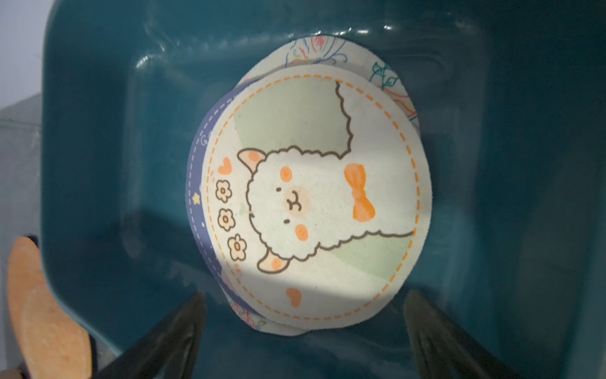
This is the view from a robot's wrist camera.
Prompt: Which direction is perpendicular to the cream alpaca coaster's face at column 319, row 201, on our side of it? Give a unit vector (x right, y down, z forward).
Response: (-0.38, 0.04, -0.92)

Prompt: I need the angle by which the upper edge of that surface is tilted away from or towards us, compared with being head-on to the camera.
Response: Towards by 5 deg.

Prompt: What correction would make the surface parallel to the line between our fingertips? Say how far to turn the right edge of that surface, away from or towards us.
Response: Turn it away from us by 22 deg.

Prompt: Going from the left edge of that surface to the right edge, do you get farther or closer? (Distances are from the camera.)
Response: Closer.

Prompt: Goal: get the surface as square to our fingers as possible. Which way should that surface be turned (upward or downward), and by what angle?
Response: Turn it down by 25 deg.

